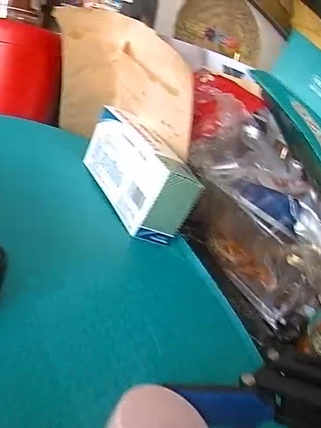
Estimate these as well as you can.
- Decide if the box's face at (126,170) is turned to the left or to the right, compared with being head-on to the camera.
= Left
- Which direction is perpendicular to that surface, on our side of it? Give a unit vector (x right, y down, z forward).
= [-0.75, -0.18, -0.63]
